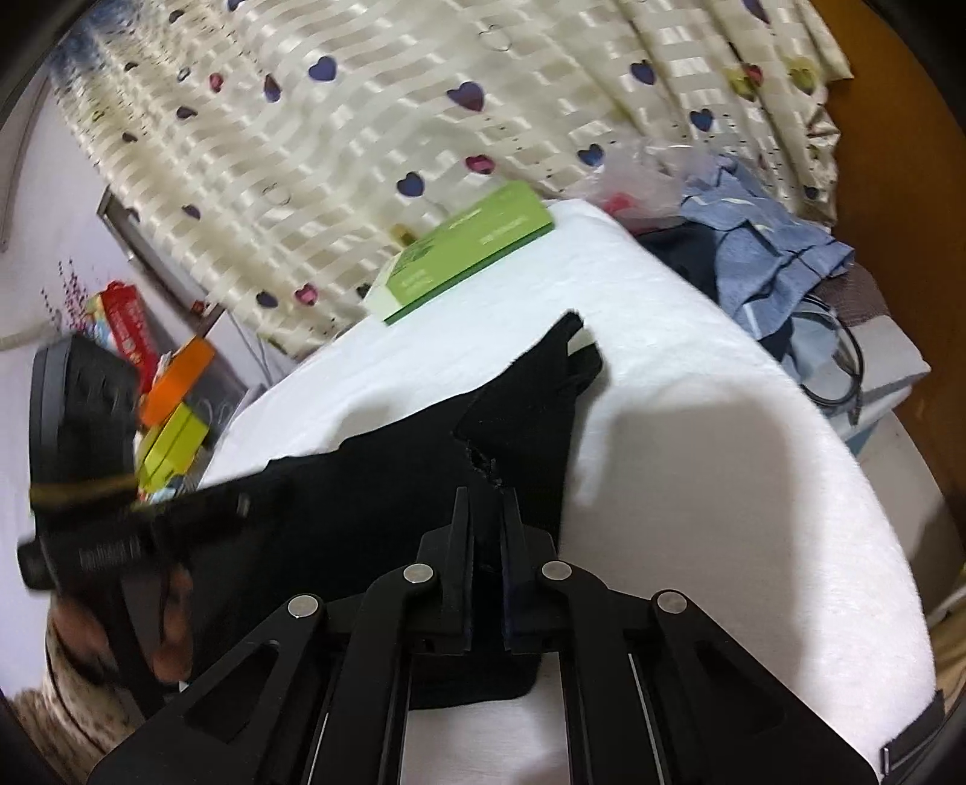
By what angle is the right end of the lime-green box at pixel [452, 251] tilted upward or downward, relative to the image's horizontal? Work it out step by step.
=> Ends: right [541, 199]; left [367, 309]
Result: Up by 32°.
